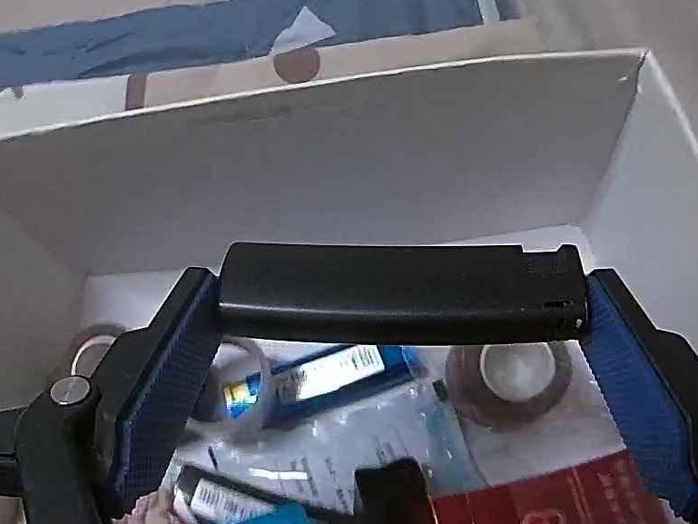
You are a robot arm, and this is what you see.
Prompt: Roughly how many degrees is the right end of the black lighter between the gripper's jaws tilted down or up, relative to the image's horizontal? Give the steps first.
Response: Ends: right (590, 293); left (216, 286)
Result: 1° down

